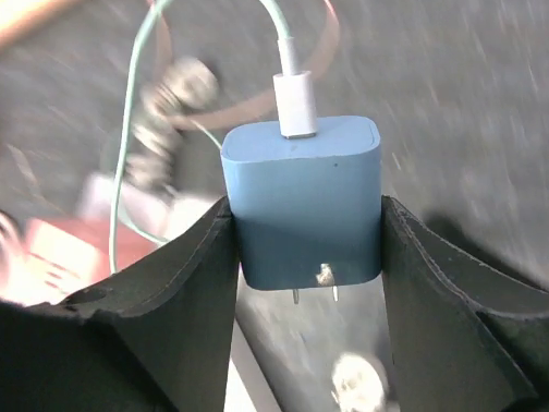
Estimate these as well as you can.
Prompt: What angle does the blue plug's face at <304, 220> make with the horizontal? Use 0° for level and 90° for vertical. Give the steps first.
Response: Normal (right, down, forward): [-0.10, 0.51, -0.85]
Up: [-0.36, -0.03, -0.93]
Result: 35°

